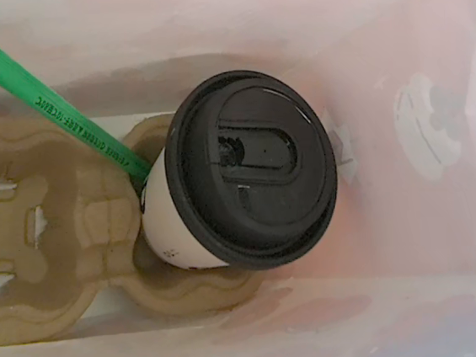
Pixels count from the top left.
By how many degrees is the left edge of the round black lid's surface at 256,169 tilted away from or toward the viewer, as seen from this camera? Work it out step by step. Normal (right, down, forward): [0.46, -0.24, -0.85]
Result: Toward by 30°.
